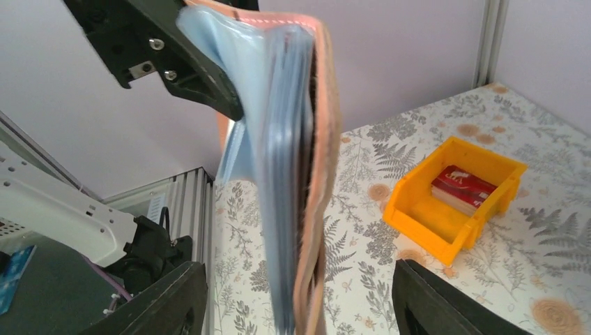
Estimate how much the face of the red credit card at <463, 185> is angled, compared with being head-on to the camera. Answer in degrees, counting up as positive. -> 40
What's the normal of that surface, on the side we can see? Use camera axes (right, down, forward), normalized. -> (-0.28, -0.68, -0.68)
